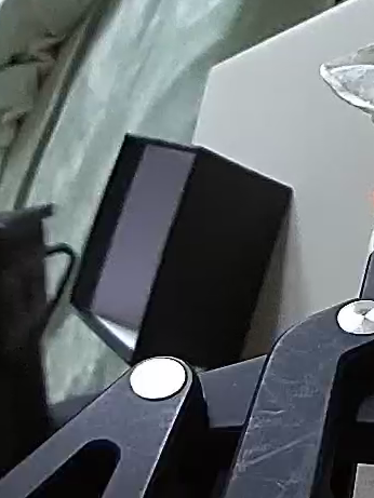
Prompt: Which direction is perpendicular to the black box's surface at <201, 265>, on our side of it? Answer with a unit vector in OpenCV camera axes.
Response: x=0.45, y=0.19, z=-0.87

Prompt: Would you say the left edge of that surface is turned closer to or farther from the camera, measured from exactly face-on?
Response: closer

